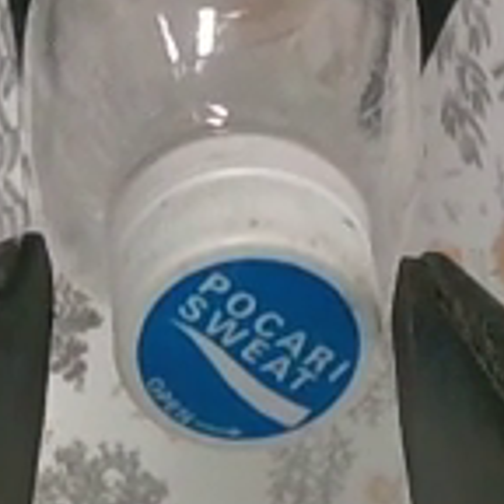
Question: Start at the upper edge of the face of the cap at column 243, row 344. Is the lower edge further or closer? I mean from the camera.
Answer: further

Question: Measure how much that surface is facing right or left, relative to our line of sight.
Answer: right by 1 degree

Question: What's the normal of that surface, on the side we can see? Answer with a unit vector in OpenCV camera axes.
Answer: [0.03, 0.50, -0.87]

